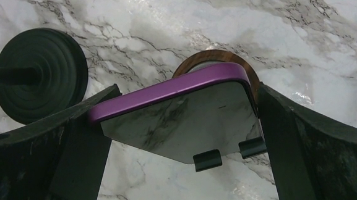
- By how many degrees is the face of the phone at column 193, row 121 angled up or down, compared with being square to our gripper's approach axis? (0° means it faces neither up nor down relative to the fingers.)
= 9° down
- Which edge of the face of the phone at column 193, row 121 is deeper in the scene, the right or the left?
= The right edge
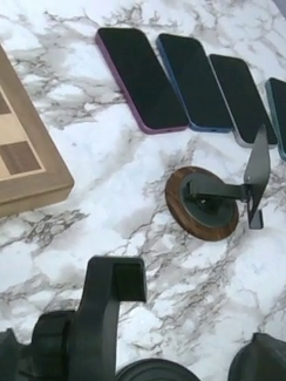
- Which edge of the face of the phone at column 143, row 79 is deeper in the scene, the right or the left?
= The right edge
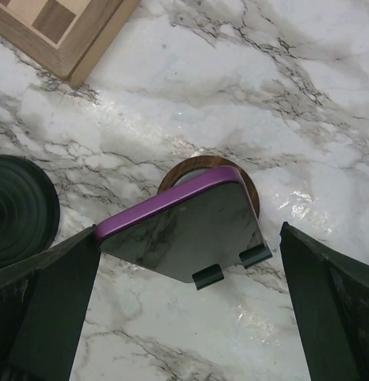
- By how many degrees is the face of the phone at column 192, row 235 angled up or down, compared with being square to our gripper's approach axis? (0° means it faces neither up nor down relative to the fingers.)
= 14° down
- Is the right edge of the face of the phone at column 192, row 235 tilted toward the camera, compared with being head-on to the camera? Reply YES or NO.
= NO
